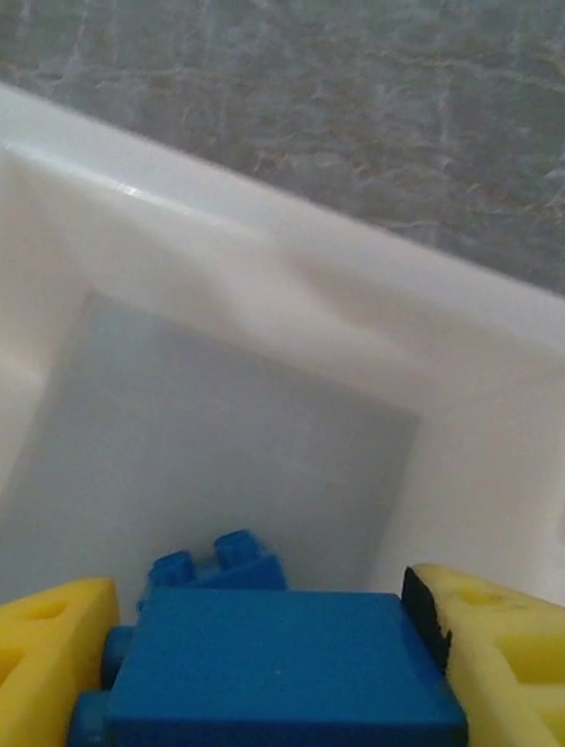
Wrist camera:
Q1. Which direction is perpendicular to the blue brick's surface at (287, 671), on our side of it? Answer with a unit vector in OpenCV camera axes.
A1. [0.07, -0.99, -0.14]

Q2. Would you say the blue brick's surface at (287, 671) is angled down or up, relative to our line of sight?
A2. up

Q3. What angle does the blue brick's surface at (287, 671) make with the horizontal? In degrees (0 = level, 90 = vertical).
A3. 70 degrees

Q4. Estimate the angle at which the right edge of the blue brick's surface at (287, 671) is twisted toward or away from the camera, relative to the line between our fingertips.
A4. 5 degrees away

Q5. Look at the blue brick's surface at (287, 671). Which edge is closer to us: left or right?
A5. left

